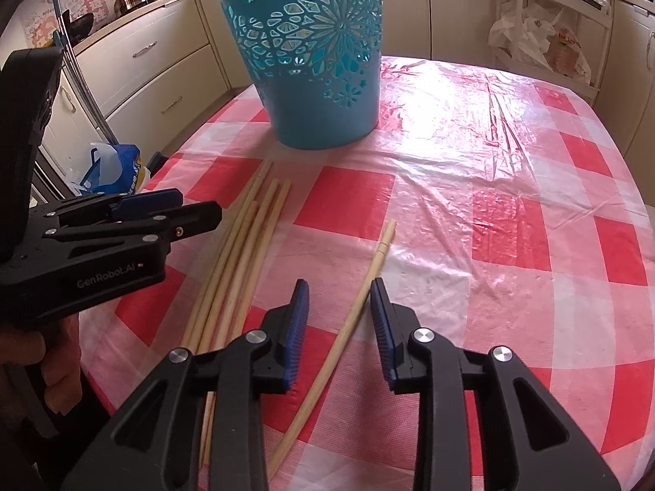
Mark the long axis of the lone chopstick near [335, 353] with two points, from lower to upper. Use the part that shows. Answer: [267, 477] and [395, 220]
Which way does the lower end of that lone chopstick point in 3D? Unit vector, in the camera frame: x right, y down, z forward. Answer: x=-0.44, y=0.78, z=-0.44
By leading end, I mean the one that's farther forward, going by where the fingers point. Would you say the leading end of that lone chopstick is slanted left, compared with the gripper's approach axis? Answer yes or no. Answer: No
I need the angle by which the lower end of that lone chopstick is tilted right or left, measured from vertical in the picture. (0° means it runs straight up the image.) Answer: 27° left
